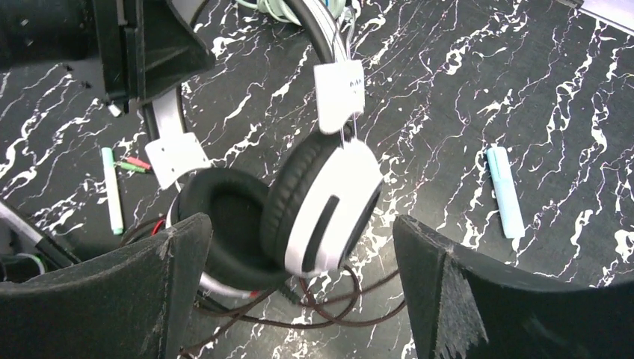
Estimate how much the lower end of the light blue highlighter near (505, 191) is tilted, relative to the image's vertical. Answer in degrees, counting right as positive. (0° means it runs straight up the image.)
13

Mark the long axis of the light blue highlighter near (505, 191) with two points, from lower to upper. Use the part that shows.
(516, 237) and (495, 146)

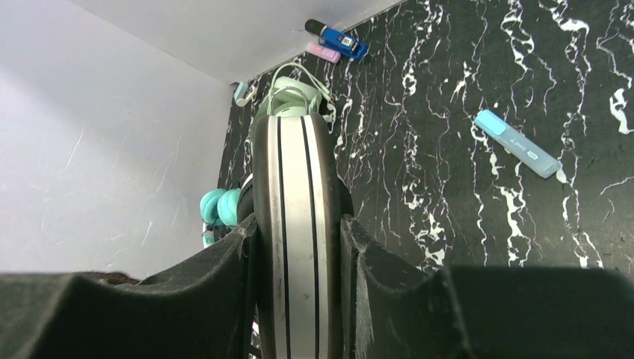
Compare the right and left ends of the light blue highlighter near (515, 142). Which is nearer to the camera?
The right end

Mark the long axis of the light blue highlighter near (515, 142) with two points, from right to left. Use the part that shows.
(555, 172) and (478, 114)

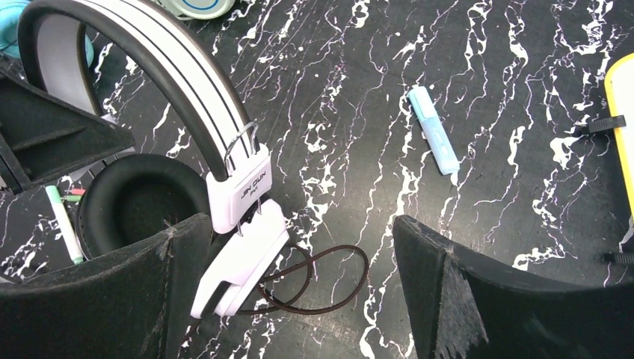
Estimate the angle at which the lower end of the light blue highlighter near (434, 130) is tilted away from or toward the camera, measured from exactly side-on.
11 degrees toward the camera

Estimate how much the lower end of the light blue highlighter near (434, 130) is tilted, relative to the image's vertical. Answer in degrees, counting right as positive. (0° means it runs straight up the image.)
23

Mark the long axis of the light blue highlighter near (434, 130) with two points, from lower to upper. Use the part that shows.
(452, 173) and (416, 87)

